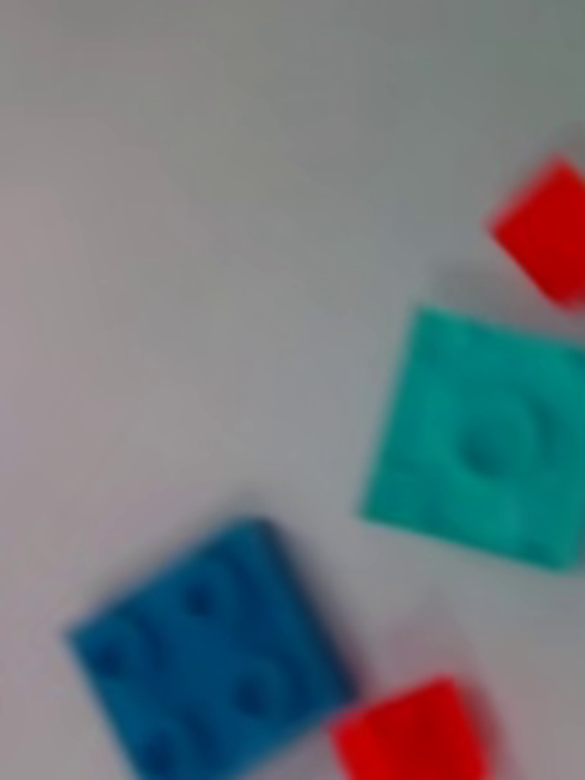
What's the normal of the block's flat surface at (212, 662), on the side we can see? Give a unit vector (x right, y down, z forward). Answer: (-0.42, -0.06, -0.91)
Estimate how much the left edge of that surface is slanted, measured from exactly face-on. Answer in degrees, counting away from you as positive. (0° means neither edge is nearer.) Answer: 27
